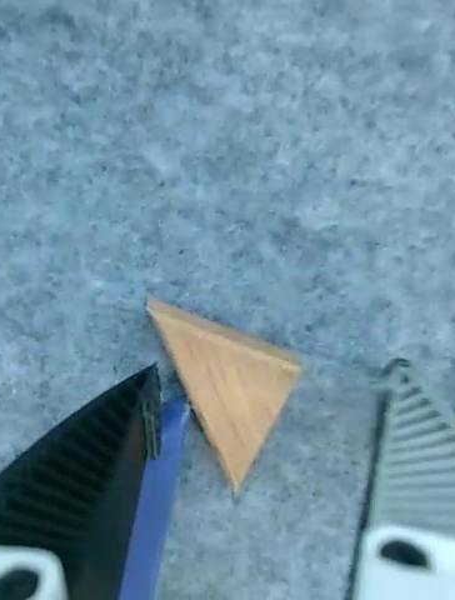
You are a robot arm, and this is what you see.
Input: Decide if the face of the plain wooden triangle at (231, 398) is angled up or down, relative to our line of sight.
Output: down
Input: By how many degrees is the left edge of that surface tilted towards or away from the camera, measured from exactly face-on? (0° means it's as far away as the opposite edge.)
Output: 6° towards
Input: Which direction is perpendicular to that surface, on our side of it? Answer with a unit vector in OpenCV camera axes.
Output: (0.09, 0.35, -0.93)
